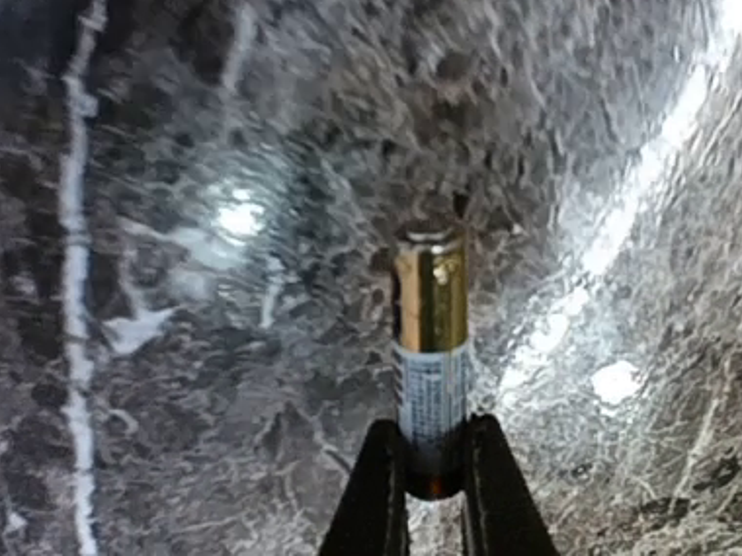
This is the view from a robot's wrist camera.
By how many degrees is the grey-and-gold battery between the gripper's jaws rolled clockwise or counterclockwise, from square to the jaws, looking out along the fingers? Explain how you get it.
Ends: upper (431, 223); lower (434, 498)
Axis, lower to upper (right, down, forward): (-0.04, -0.92, -0.39)
Fingers: (0.07, -0.64, 0.76)
Result: 0°
